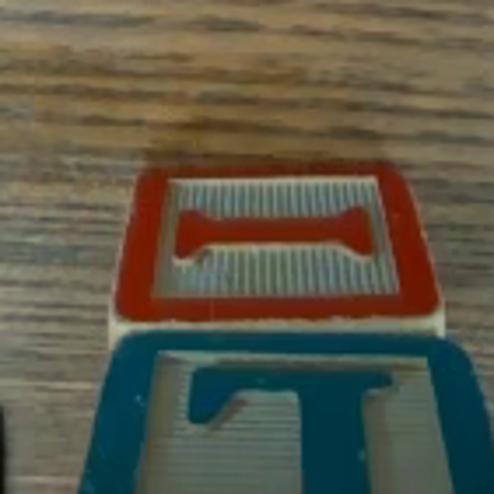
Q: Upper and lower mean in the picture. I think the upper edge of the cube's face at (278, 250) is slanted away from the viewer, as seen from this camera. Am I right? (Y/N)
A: Y
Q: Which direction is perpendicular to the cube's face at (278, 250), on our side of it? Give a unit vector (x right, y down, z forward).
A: x=-0.04, y=-0.85, z=-0.52
